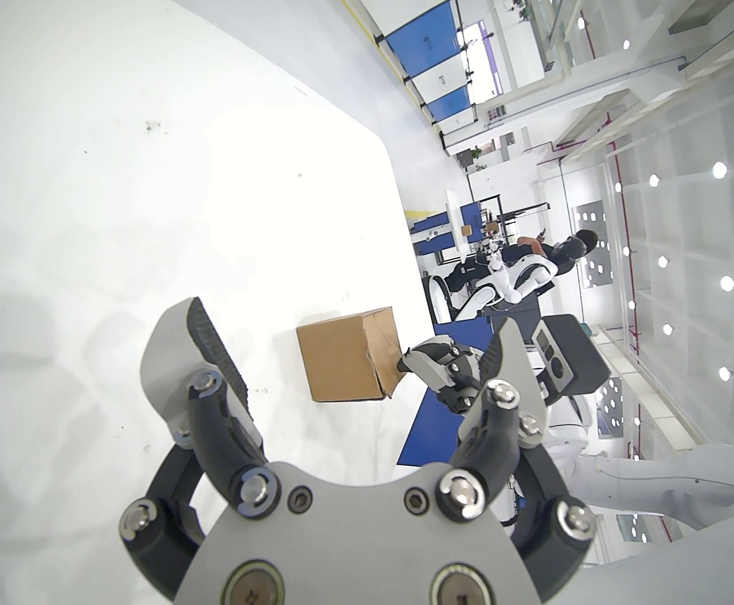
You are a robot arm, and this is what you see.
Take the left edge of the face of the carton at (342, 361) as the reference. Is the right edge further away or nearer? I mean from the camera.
nearer
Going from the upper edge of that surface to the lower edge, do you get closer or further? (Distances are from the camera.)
further
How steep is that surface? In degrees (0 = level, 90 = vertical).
86 degrees
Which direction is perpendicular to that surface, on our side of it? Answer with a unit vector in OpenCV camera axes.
(-0.36, 0.10, -0.93)
